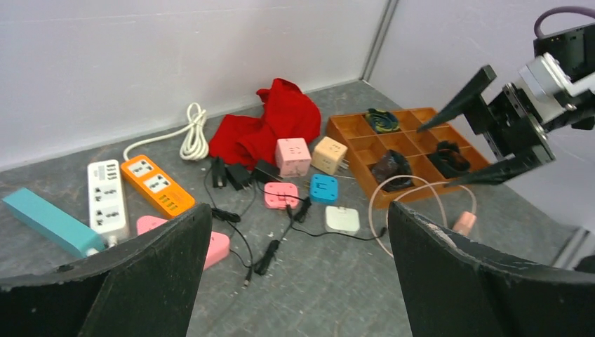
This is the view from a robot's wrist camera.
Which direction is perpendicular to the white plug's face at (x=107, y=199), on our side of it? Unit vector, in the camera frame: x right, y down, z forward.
x=0.17, y=-0.69, z=-0.70
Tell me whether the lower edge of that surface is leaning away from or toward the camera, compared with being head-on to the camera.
toward
